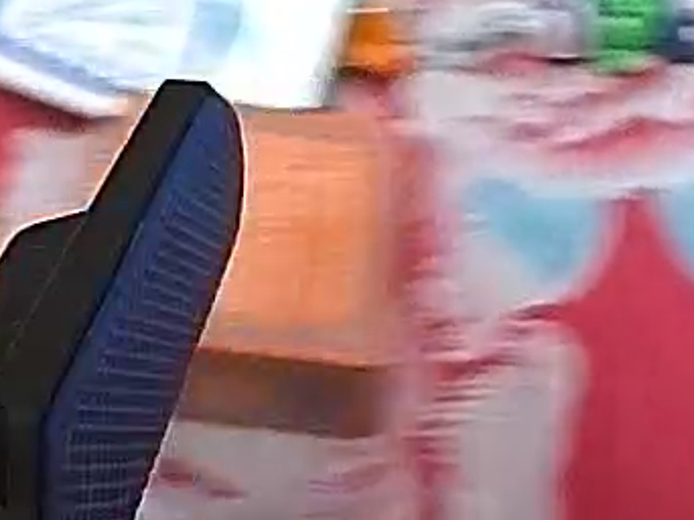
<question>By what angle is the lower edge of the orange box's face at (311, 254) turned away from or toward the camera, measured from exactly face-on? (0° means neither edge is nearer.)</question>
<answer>Toward by 22°.</answer>
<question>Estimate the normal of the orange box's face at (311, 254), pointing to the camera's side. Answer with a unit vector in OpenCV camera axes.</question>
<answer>x=0.06, y=-0.38, z=-0.92</answer>
